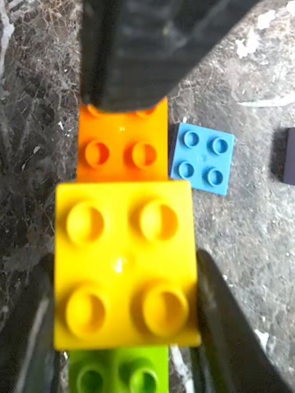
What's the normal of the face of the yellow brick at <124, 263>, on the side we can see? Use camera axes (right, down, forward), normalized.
x=0.09, y=0.06, z=-0.99
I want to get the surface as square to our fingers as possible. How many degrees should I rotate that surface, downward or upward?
turn it down by 42 deg
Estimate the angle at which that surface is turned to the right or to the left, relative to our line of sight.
right by 2 deg
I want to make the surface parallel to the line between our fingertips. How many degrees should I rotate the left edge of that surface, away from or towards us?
turn it away from us by 1 deg
